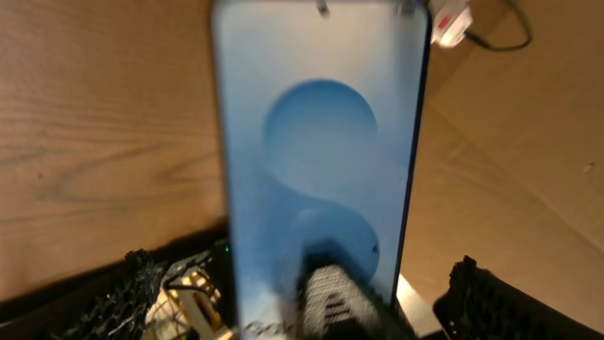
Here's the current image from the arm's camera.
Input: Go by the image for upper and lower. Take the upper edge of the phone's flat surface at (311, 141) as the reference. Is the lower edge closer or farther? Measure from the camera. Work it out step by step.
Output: Normal (right, down, forward): (0.13, 0.35, -0.93)
Result: farther
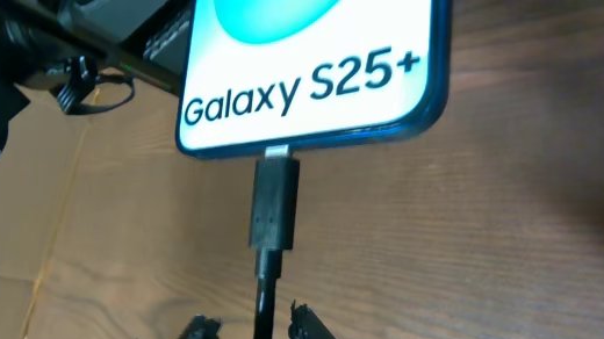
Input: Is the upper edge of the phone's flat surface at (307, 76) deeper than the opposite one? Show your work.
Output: Normal (right, down, forward): (-0.48, -0.22, -0.85)
Result: yes
